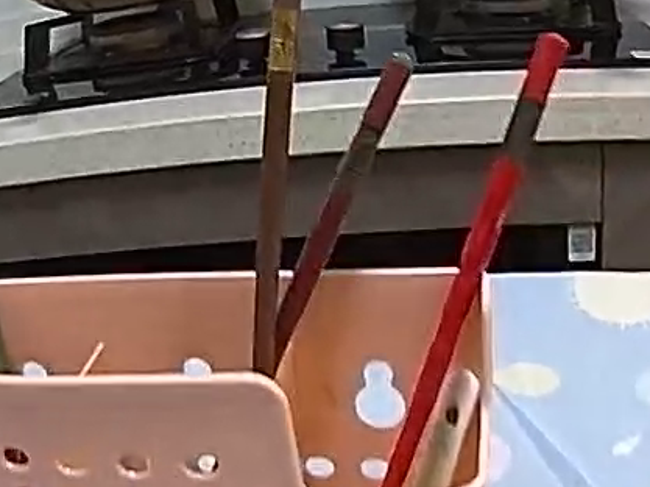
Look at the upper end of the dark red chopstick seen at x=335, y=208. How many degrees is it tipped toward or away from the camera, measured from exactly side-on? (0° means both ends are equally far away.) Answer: 5 degrees toward the camera
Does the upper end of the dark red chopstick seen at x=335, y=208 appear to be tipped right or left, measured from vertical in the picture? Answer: Right
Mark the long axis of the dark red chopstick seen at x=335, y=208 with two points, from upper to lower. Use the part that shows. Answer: x=404, y=55 and x=269, y=362
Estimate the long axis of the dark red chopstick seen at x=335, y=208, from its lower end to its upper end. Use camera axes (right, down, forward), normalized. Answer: x=0.39, y=-0.91, z=-0.12
